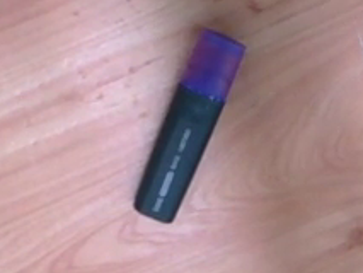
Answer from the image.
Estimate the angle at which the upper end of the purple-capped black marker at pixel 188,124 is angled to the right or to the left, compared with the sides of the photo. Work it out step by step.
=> Ends: upper 224,36; lower 150,217
Result: right by 22 degrees
